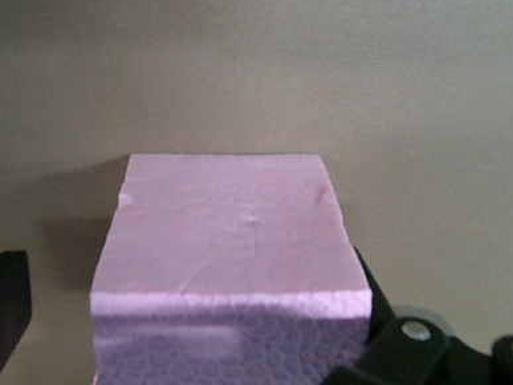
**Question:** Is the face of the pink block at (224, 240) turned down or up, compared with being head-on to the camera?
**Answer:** Up

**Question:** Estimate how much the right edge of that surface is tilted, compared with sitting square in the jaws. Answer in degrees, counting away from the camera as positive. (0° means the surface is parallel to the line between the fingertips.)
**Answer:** 1

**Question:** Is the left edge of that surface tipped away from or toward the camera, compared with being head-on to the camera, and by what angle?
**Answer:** Toward the camera by 2 deg

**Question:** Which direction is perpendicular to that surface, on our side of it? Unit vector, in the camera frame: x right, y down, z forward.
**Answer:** [0.05, -0.81, -0.58]

